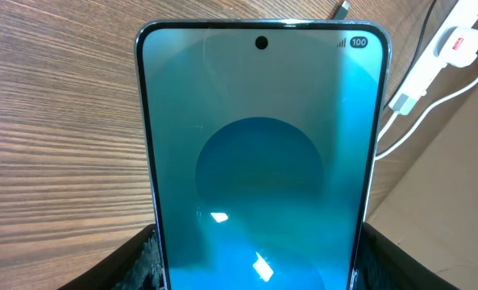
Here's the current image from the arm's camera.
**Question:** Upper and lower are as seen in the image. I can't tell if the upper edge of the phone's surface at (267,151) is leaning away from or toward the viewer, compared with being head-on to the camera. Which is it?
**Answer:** Toward the viewer.

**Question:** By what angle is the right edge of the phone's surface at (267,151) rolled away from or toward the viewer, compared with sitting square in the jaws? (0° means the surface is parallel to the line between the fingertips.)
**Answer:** 1° away from the viewer.

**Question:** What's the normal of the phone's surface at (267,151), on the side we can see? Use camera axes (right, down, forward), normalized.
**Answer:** [-0.06, 0.30, -0.95]

